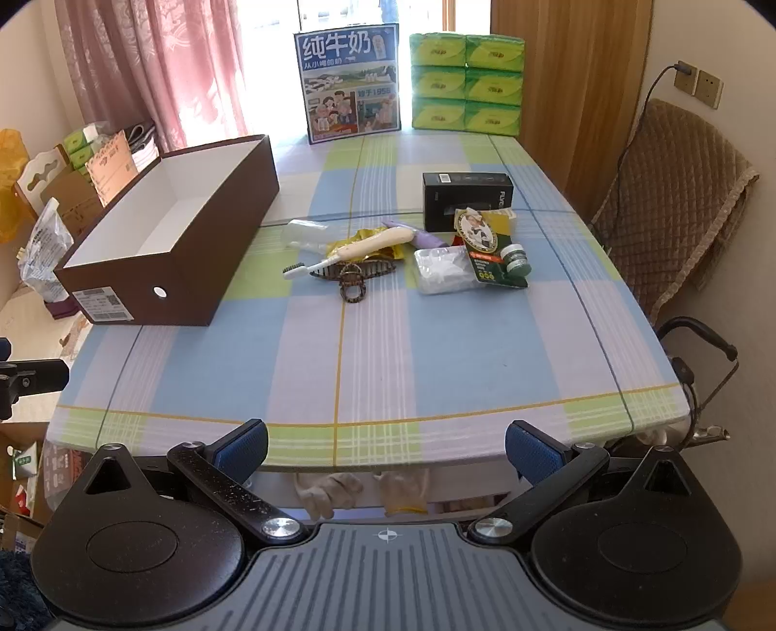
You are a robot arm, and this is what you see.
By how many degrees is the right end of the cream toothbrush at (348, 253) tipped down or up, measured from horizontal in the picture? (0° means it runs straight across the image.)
21° up
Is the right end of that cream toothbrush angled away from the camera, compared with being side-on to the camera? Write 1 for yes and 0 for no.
1
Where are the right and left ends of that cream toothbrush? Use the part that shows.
(413, 229) and (284, 278)
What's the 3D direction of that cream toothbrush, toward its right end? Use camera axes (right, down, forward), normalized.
(0.88, -0.39, 0.27)
